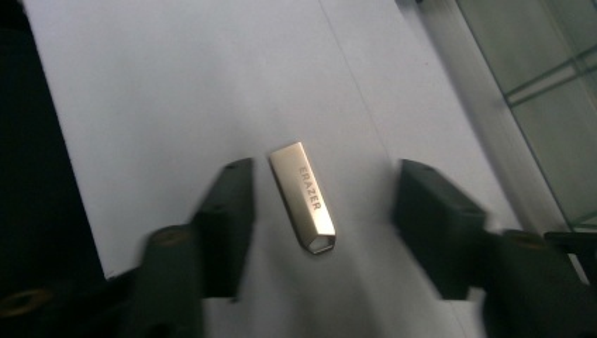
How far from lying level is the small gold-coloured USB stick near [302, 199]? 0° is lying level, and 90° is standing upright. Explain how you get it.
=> Ends: upper [282, 148]; lower [324, 252]
Axis, lower to upper (right, down, forward): [-0.37, -0.91, 0.21]
Up: [-0.01, -0.11, -0.99]
Result: 6 deg
